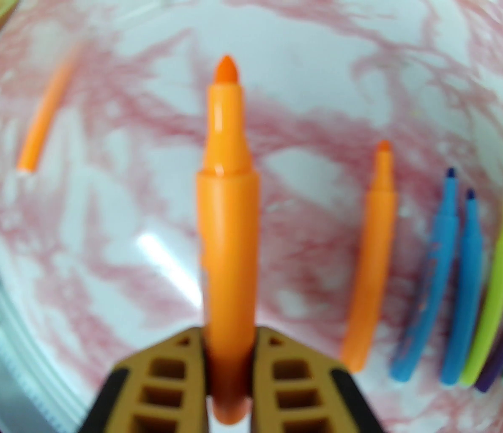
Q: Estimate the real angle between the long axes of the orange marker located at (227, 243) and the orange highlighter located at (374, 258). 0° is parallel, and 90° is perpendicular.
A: 14°
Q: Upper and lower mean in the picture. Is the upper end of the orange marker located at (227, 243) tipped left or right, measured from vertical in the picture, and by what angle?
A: 1° left
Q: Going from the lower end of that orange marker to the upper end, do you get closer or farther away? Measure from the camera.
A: closer
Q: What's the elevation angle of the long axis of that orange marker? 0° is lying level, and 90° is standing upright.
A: 12°
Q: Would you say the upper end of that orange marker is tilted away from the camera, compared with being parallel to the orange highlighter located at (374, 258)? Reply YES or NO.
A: NO
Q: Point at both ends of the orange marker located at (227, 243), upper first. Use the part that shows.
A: (225, 56) and (231, 423)
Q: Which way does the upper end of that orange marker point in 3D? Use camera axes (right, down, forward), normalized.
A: [0.00, -0.97, -0.22]
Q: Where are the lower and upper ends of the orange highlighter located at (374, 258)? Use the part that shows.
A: (346, 371) and (384, 140)
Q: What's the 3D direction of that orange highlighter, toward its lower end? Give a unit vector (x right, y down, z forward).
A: [-0.12, 0.99, 0.02]
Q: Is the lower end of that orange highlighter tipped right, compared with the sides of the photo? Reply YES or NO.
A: NO
